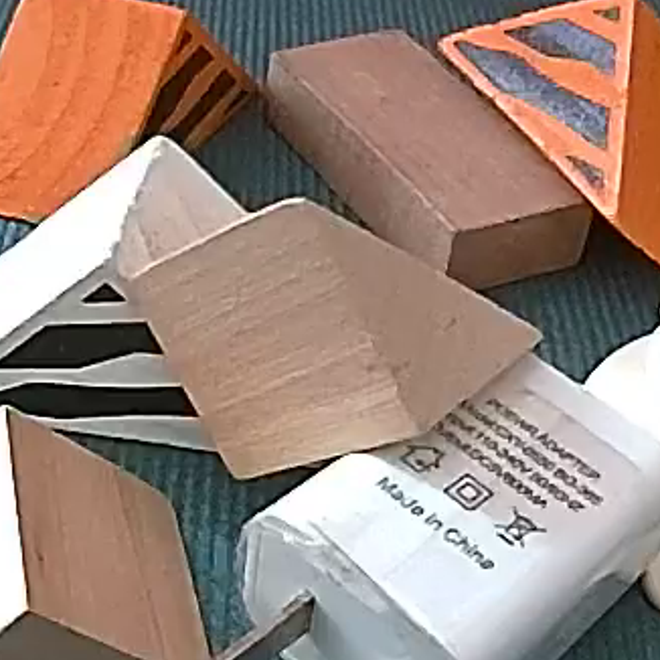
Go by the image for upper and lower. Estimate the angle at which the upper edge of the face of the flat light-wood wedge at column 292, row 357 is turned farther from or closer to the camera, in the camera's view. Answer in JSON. {"direction": "closer", "degrees": 16}
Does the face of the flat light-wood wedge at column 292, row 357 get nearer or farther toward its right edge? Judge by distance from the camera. nearer
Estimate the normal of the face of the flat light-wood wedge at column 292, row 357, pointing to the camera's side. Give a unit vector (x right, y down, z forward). (-0.48, 0.22, -0.85)
